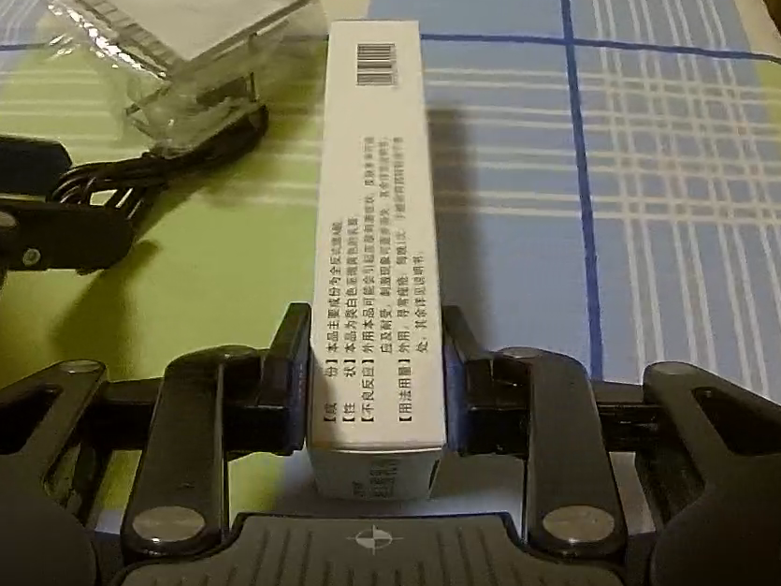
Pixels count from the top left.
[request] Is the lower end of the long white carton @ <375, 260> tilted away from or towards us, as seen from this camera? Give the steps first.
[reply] Ends: lower <376, 498>; upper <374, 20>
Axis, upper to lower (right, down, forward): (0.02, 0.84, -0.54)
Result: towards
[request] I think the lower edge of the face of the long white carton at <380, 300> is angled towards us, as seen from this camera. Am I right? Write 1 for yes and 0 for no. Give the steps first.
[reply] Normal (right, down, forward): (-0.01, -0.55, -0.84)
Result: 1
